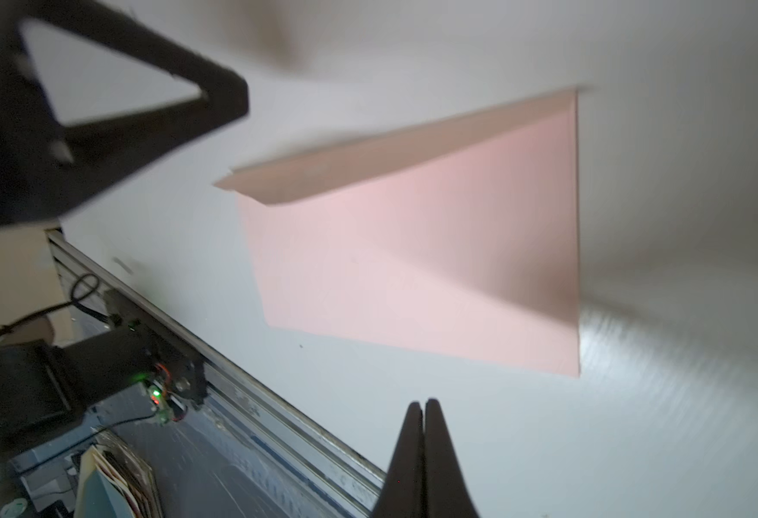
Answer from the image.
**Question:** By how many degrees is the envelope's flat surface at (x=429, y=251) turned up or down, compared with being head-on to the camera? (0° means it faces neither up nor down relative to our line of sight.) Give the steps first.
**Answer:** Normal (right, down, forward): (-0.54, 0.30, -0.79)
Result: Down by 17 degrees

